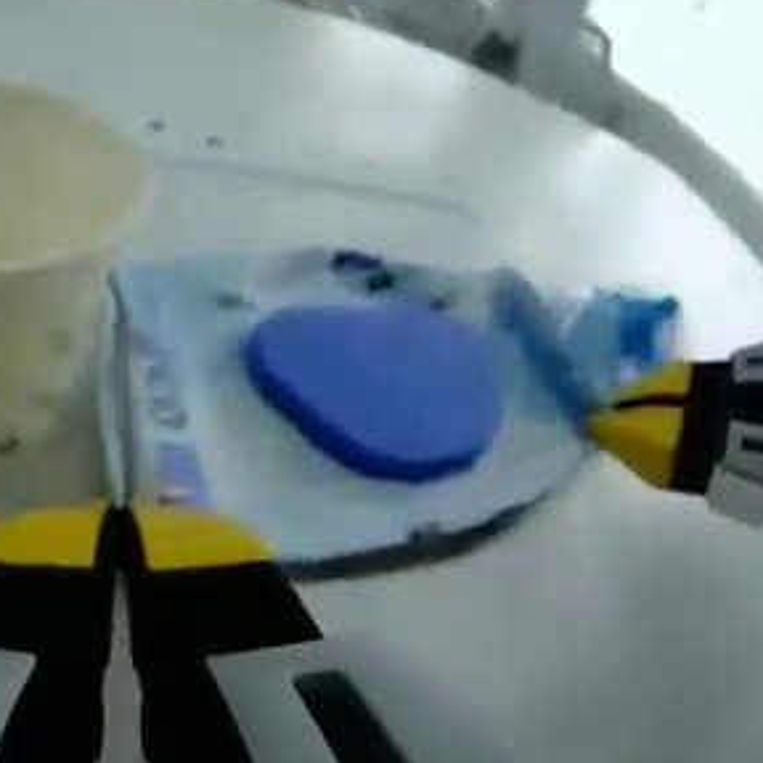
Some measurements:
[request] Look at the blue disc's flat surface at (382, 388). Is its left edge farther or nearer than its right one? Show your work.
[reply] Normal (right, down, forward): x=0.47, y=-0.64, z=-0.60
Result: Nearer
